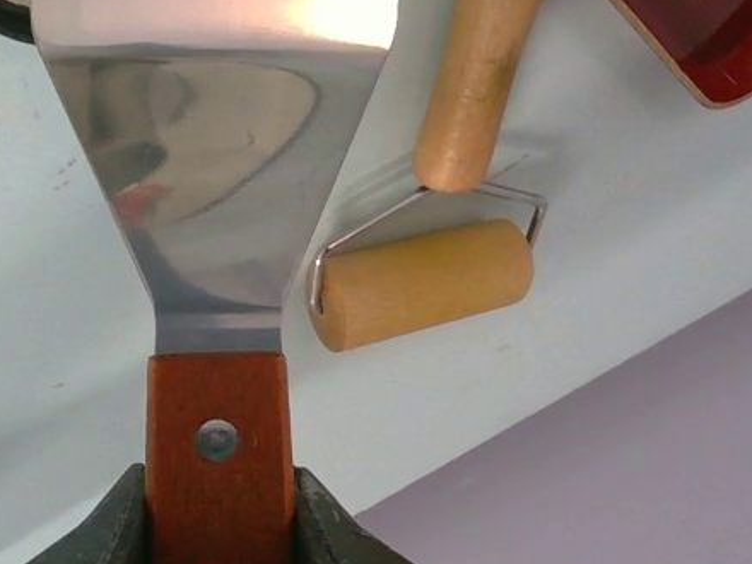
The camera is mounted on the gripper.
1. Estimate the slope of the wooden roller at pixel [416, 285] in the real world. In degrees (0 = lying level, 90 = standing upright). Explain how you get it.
Ends: right [530, 251]; left [311, 318]
Axis, left to right (right, down, forward): (0.85, -0.25, 0.46)
Up: (0.48, 0.63, -0.61)
Result: 2 degrees
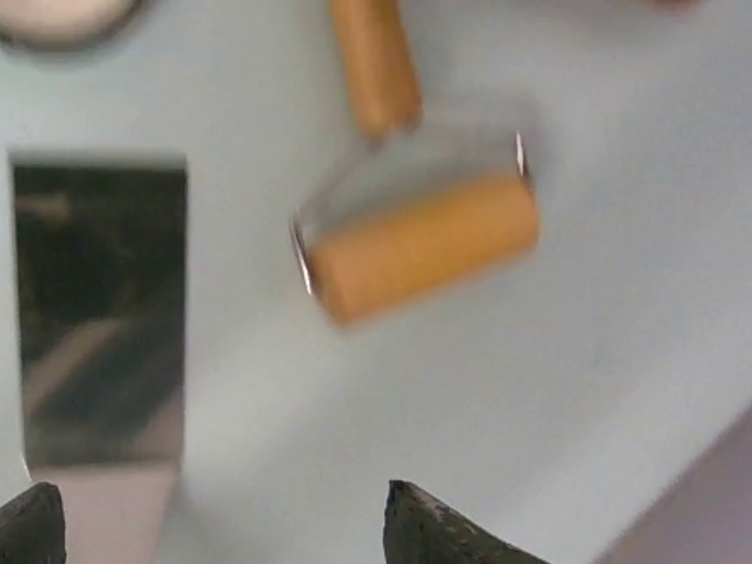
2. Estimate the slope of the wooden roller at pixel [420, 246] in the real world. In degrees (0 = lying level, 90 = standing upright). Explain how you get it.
Ends: left [315, 291]; right [534, 197]
Axis, right to left (right, down, forward): (-0.85, 0.36, -0.38)
Up: (0.43, 0.14, -0.89)
Result: 1 degree
